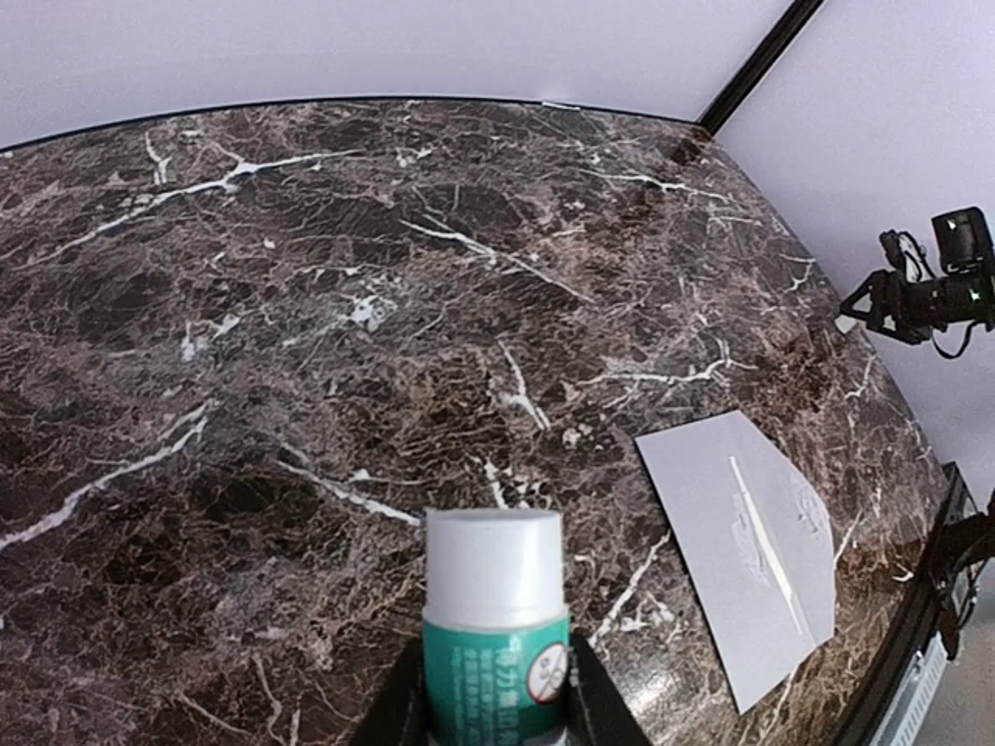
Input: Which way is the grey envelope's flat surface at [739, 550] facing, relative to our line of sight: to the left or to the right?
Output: right
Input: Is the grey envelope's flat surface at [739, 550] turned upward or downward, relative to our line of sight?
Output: up
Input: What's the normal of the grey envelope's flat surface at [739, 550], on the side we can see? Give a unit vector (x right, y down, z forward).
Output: x=0.39, y=-0.49, z=-0.78
